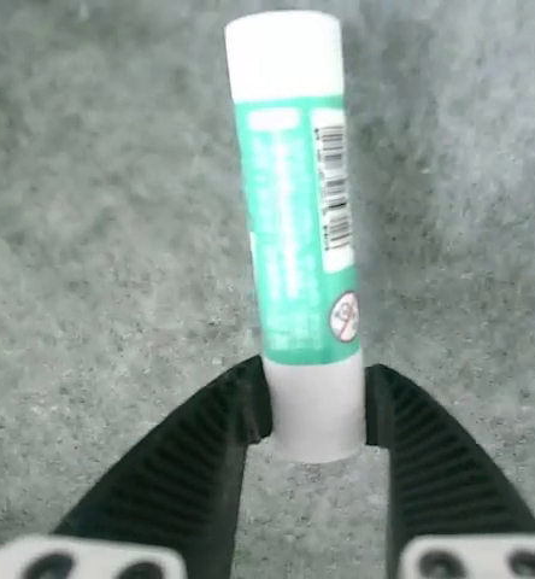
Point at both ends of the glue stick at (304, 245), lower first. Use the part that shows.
(322, 462) and (284, 10)
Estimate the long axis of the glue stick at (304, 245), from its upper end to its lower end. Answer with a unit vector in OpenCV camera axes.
(0.10, 0.96, 0.27)
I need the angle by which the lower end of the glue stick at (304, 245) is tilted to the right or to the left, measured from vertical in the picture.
5° to the right
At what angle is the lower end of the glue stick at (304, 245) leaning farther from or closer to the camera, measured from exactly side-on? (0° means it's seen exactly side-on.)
13° farther from the camera
